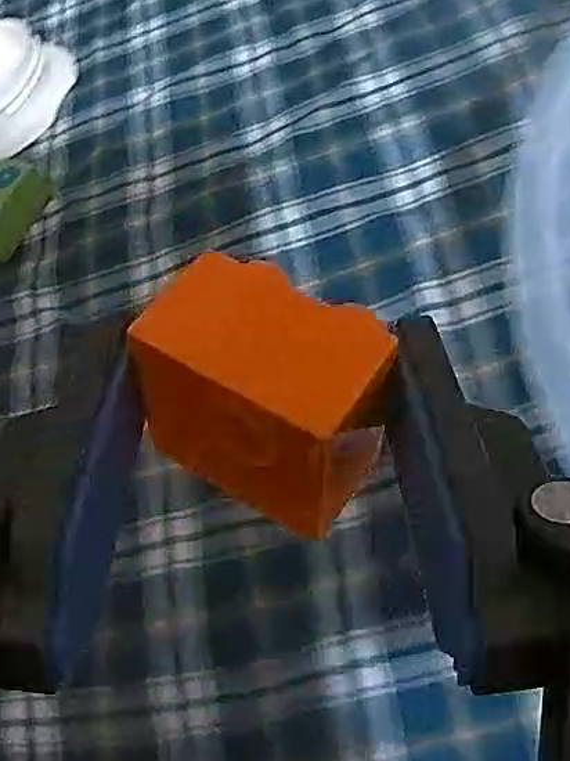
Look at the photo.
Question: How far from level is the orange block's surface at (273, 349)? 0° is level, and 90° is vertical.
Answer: 20°.

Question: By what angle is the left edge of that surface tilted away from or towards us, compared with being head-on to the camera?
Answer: 0°.

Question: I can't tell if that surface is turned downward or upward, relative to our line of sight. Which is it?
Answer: Up.

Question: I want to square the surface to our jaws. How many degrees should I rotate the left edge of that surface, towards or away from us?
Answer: 0°.

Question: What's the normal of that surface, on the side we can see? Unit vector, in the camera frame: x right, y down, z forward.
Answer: (0.01, -0.56, -0.83)

